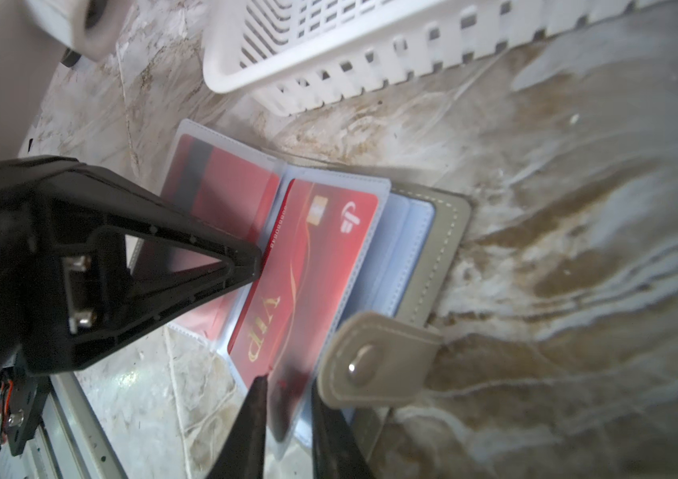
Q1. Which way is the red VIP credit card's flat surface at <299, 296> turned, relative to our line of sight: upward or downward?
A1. upward

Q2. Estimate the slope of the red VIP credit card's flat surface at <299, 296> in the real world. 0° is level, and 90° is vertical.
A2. 16 degrees

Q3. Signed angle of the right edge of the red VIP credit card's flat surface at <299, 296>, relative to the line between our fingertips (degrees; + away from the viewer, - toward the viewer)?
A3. -47

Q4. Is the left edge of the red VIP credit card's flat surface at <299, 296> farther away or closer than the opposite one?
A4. farther away

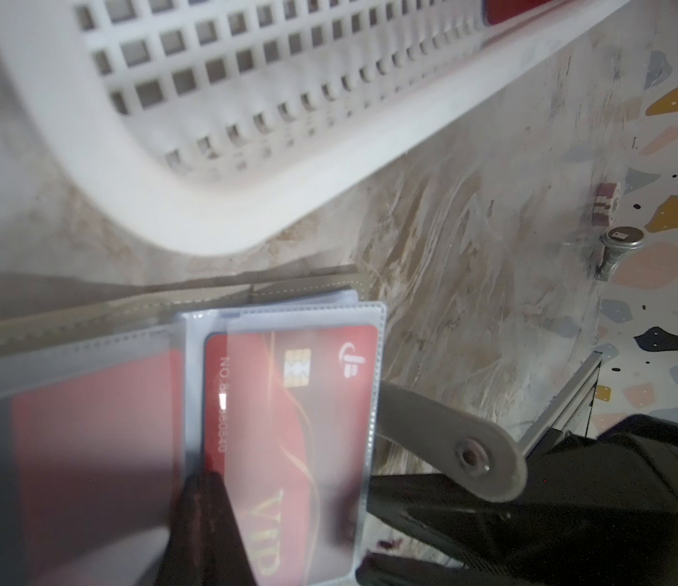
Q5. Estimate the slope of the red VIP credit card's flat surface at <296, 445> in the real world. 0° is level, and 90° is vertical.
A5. 14 degrees

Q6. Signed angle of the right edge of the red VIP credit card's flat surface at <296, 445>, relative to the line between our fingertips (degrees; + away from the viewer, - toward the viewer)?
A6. 19

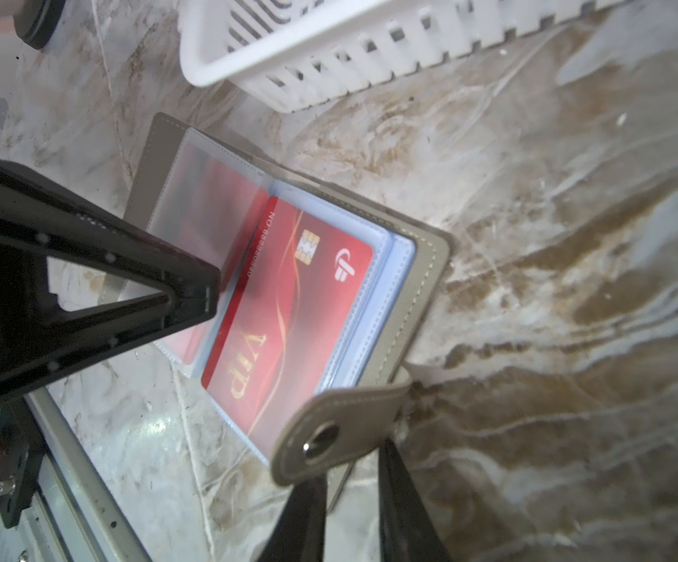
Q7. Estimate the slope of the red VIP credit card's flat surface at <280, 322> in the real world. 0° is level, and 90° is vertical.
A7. 3 degrees

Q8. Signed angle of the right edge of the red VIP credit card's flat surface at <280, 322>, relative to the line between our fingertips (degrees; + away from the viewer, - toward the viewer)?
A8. -27

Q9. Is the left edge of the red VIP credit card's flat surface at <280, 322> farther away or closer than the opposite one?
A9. farther away

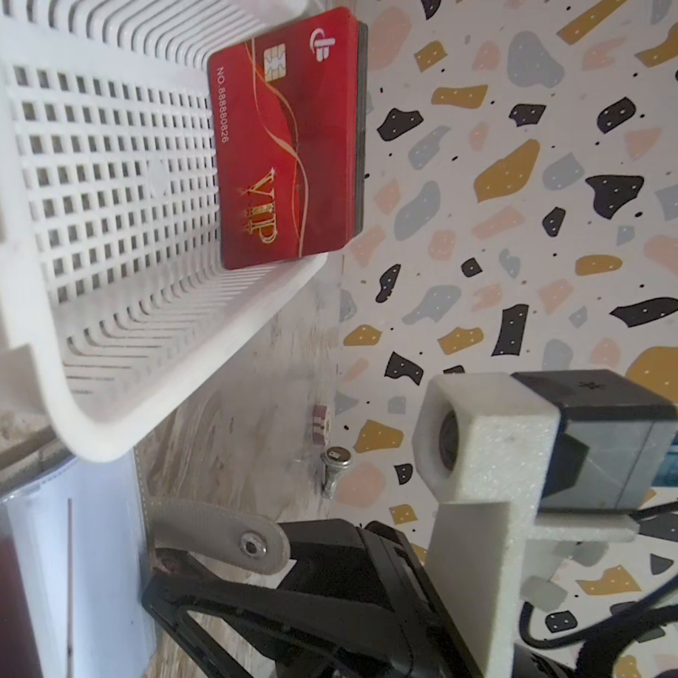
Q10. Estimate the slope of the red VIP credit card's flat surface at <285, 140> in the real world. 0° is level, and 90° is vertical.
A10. 77 degrees

